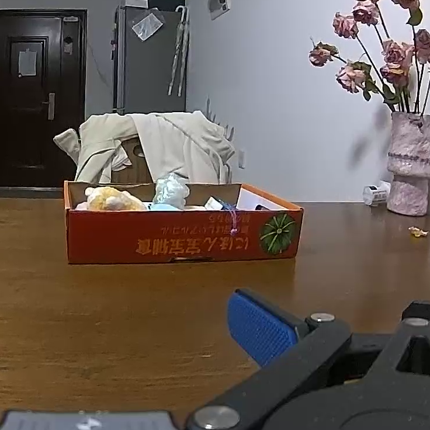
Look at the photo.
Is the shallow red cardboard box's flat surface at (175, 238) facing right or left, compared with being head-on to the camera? right
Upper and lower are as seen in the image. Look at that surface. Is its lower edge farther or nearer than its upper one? farther
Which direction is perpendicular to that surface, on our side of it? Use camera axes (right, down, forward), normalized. x=0.33, y=0.30, z=-0.89
